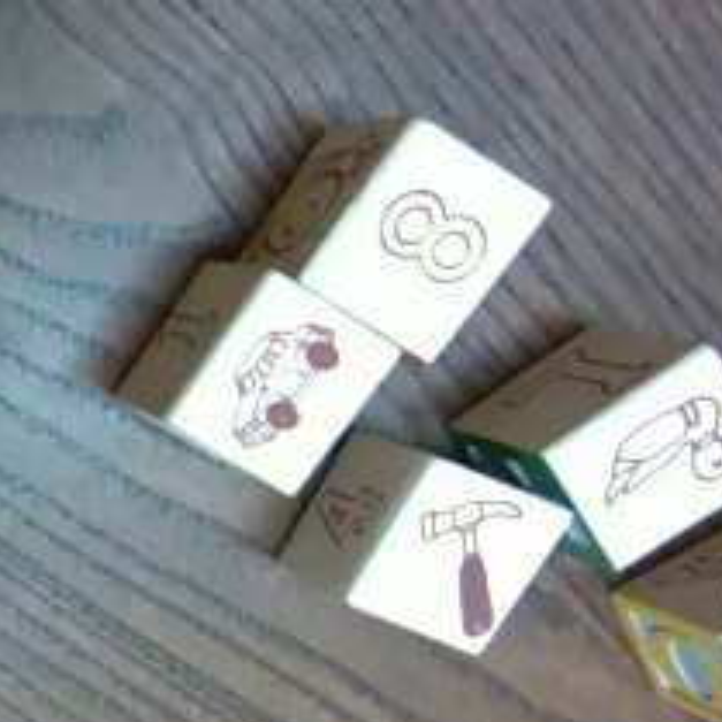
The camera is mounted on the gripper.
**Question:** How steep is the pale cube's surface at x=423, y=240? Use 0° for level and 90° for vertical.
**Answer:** 2°.

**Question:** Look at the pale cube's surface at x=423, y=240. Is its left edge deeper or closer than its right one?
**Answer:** Closer.

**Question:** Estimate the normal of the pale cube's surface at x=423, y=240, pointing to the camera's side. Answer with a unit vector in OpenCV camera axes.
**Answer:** [0.48, 0.11, -0.87]

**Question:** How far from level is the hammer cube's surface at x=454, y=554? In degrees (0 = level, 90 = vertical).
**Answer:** 2°.

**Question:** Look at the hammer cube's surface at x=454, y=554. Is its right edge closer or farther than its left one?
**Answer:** Farther.

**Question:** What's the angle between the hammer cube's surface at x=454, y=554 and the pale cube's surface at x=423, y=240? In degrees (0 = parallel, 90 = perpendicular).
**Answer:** 2°.

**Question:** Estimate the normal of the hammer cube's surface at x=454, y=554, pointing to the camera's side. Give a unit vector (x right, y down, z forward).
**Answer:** [0.45, 0.13, -0.88]

